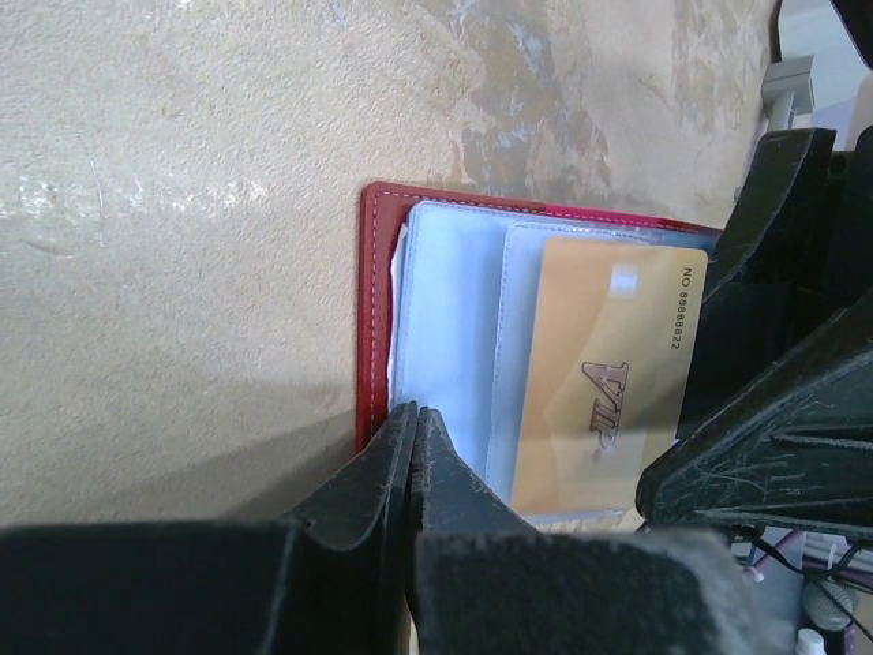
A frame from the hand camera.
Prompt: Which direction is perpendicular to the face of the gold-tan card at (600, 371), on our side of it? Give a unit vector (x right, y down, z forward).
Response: (0.18, 0.19, -0.97)

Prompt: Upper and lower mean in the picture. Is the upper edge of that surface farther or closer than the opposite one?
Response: closer

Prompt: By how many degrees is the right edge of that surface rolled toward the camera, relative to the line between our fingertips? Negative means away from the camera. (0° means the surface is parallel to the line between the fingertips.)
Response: -10

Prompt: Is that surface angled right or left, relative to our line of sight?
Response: right

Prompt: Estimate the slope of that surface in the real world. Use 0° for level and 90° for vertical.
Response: 36 degrees

